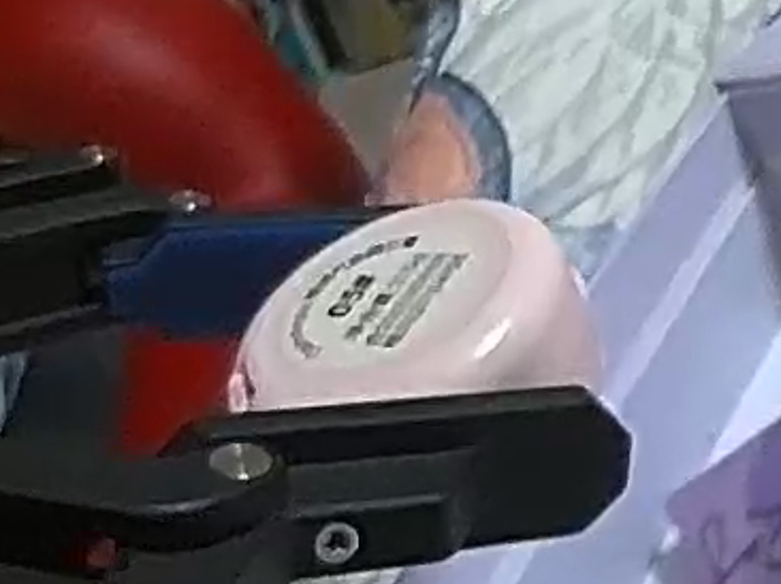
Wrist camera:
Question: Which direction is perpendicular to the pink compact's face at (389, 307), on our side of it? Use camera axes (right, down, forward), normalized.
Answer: (-0.37, -0.78, -0.50)

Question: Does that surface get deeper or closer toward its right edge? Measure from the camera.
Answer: Closer.

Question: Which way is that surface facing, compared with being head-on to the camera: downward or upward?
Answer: Up.

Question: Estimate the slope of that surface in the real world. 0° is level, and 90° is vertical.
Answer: 10 degrees.

